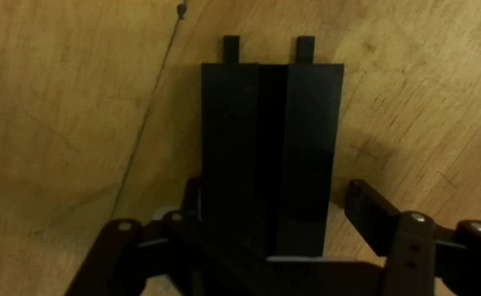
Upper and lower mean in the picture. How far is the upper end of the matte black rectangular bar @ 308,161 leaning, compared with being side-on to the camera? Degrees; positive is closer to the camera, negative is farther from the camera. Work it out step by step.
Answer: Ends: upper 317,64; lower 298,258
Axis, lower to upper (right, down, forward): (0.03, -0.96, -0.28)
Result: 19
